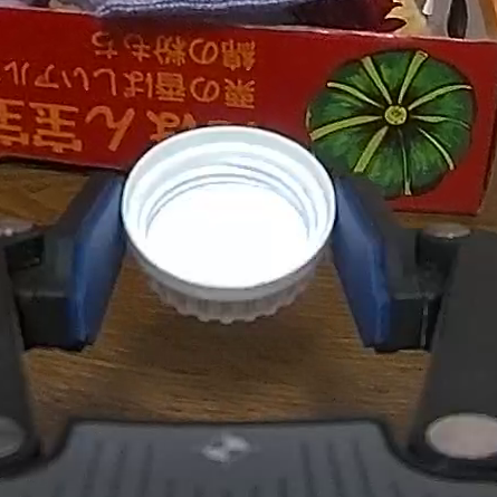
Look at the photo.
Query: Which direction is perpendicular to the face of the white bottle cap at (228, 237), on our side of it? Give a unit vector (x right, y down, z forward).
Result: x=0.06, y=-0.65, z=-0.76
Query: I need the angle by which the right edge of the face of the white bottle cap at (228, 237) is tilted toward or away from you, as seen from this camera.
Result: 4° away
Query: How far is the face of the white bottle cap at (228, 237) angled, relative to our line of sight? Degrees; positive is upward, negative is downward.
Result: 42
